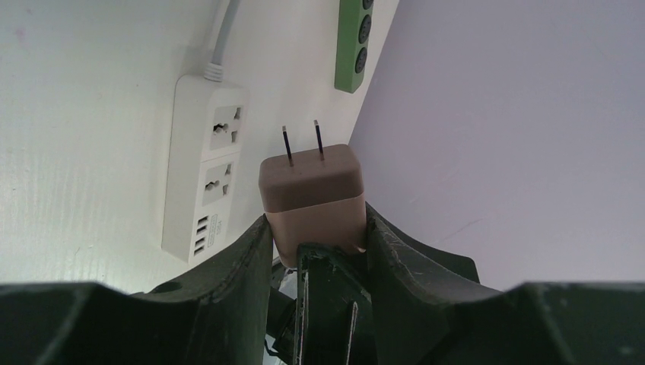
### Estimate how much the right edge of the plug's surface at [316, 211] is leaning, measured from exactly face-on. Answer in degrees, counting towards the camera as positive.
-5

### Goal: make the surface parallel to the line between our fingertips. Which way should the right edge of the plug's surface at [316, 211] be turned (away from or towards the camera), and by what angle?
Turn it towards the camera by 6°

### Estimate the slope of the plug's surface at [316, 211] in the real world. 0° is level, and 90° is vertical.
60°

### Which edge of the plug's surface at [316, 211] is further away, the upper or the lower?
The lower edge

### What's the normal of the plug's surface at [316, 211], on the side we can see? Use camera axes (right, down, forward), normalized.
x=0.09, y=0.40, z=-0.91

